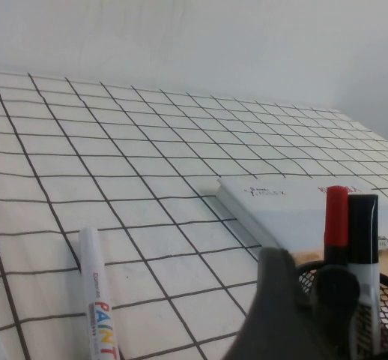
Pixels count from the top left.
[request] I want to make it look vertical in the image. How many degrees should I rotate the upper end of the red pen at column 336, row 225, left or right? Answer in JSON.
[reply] {"turn": "none", "degrees": 0}
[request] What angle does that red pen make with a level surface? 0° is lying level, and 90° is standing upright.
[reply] 59 degrees.
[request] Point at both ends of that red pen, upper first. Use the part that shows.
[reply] column 336, row 186 and column 336, row 264
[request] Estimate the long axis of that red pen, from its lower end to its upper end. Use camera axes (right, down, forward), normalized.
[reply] [0.00, -1.00, -0.01]
